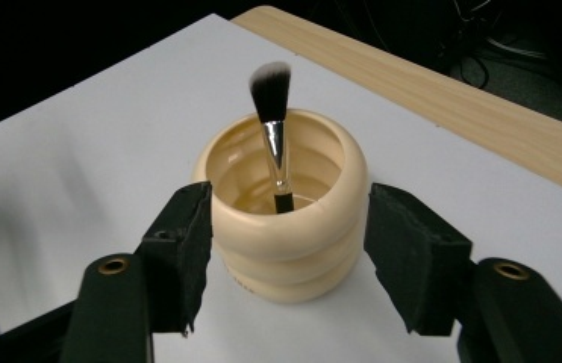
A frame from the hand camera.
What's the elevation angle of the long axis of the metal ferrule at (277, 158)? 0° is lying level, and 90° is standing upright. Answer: 52°.
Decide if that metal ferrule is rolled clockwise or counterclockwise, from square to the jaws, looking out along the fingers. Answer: Counterclockwise.
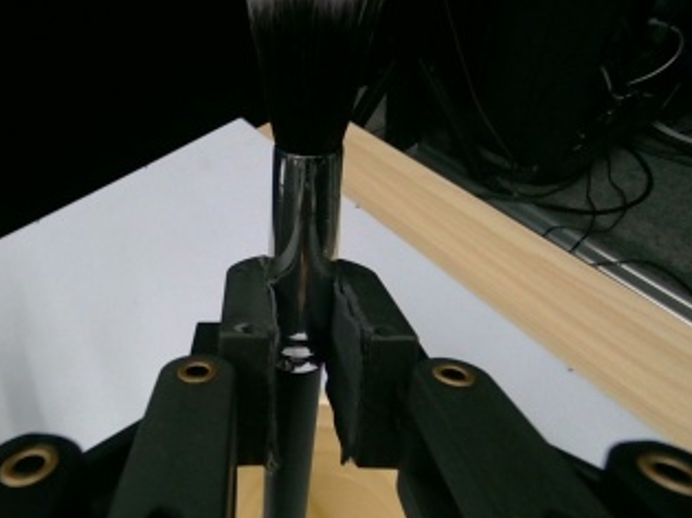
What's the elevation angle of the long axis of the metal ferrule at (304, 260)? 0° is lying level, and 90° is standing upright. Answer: 59°.
